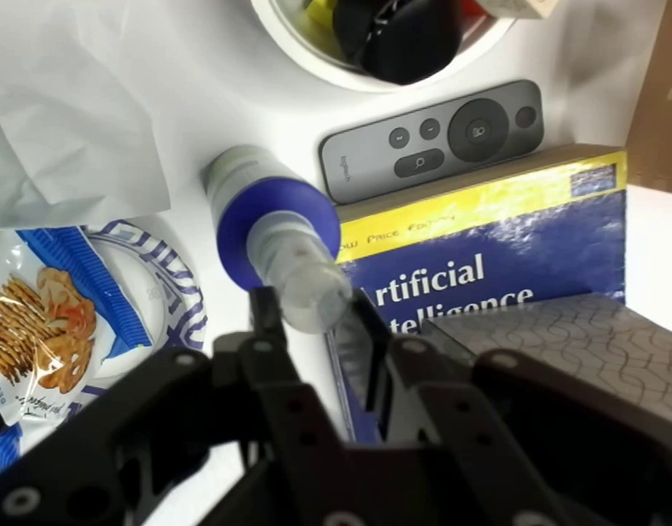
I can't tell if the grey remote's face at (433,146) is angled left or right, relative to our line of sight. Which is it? Right.
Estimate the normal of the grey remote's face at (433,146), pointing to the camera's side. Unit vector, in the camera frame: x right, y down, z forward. [0.26, 0.27, -0.93]
